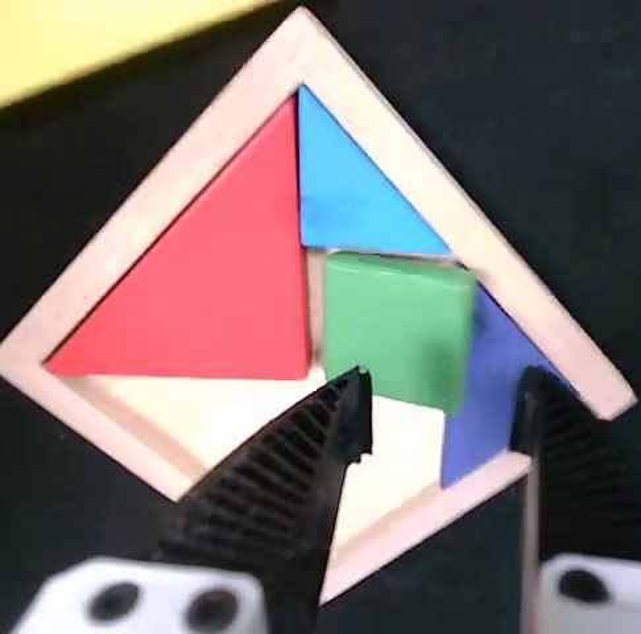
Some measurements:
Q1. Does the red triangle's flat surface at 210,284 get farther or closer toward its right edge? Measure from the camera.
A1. closer

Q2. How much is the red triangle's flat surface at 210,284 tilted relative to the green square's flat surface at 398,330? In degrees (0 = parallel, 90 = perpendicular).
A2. 6°

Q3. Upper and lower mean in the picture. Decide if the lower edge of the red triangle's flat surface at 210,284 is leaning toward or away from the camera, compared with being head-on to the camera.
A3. away from the camera

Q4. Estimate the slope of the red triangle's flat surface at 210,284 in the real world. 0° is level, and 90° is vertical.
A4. 1°

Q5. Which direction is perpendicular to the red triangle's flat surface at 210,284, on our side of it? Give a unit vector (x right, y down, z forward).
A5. [-0.15, 0.45, -0.88]

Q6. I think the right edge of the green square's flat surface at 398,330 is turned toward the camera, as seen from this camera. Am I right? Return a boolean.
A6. true

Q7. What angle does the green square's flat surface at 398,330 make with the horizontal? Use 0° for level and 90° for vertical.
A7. 7°

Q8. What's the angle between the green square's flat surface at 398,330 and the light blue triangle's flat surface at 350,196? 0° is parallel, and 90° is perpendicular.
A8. 8°

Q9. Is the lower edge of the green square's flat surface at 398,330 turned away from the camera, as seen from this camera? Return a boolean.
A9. true

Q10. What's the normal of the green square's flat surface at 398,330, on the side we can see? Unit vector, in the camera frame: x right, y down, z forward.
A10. [-0.25, 0.43, -0.87]

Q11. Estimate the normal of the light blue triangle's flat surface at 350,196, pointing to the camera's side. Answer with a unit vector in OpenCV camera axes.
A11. [-0.12, 0.41, -0.90]

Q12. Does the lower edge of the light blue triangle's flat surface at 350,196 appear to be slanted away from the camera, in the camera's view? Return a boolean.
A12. true

